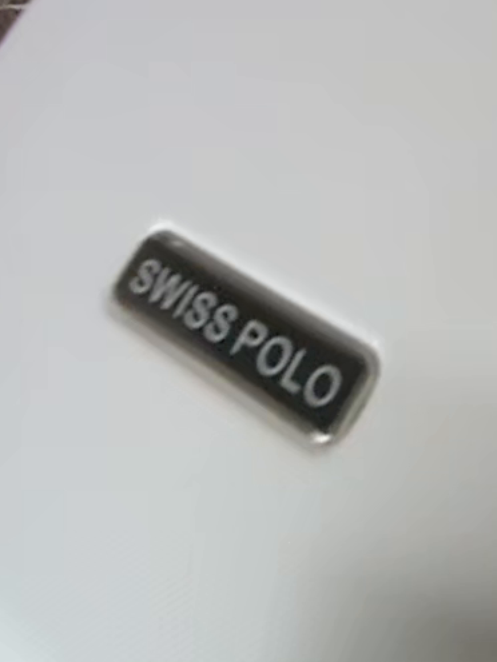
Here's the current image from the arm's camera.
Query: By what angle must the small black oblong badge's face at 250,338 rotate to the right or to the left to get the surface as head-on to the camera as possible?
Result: turn it right by 35°
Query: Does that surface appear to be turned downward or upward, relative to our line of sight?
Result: up
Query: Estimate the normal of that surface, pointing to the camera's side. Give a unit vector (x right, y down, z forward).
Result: [-0.54, -0.35, -0.76]
